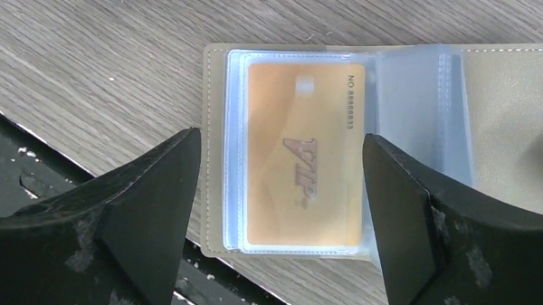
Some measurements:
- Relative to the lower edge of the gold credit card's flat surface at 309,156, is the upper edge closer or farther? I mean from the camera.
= closer
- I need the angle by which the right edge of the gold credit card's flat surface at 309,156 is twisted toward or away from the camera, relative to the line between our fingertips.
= 2 degrees toward
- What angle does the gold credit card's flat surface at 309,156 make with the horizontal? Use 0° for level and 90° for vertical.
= 2 degrees
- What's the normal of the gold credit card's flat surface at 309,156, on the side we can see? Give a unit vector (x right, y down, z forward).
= x=-0.07, y=0.19, z=-0.98
